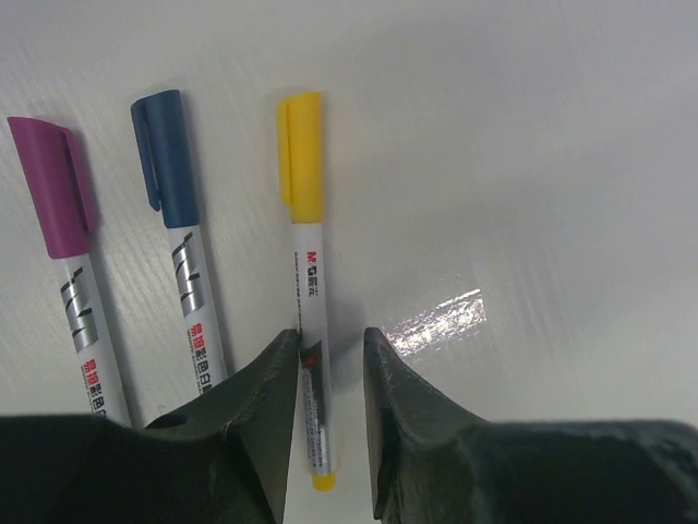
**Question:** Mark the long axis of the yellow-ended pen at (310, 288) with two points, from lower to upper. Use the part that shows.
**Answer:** (324, 490) and (297, 93)

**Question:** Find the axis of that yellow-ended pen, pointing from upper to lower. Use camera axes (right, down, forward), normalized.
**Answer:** (0.05, 0.98, 0.19)

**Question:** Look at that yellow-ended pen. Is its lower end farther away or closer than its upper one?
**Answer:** Farther away.

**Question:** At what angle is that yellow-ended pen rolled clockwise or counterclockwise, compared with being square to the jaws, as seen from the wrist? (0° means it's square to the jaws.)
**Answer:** Counterclockwise by 4 degrees.

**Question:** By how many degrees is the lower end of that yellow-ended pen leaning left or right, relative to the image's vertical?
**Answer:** Right by 4 degrees.

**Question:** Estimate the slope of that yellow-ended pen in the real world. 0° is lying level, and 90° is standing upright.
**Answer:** 1 degree.

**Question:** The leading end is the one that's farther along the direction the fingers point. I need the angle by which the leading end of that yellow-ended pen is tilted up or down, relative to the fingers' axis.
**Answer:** Up by 54 degrees.

